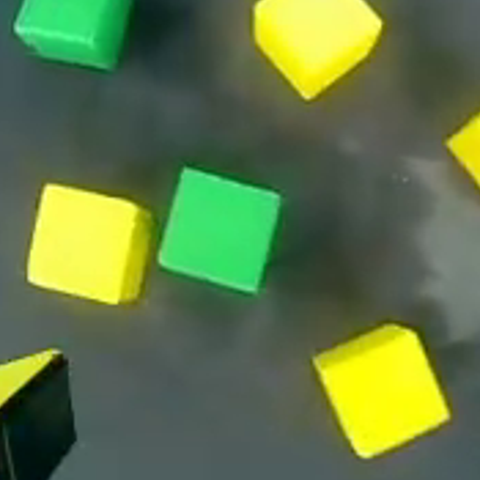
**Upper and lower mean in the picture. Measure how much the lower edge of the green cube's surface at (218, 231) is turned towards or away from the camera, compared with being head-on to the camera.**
2 deg towards.

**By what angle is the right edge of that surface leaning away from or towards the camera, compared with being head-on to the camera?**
4 deg towards.

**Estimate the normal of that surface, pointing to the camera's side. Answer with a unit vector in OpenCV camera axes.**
(-0.03, -0.03, -1.00)

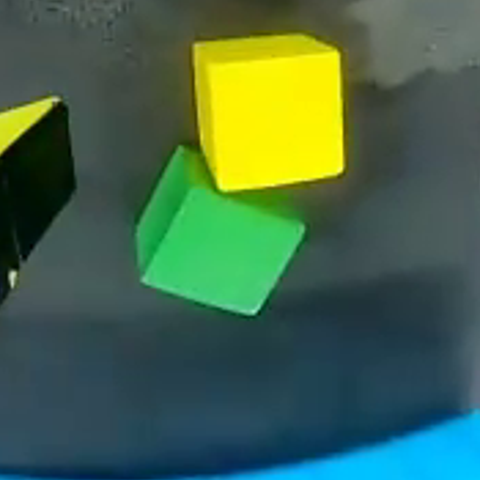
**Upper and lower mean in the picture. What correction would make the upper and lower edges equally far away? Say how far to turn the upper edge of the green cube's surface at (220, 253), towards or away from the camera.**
Turn it 30 deg away from the camera.

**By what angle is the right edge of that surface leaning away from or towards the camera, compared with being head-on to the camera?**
5 deg away.

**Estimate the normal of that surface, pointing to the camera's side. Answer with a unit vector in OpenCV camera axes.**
(0.11, 0.47, -0.87)

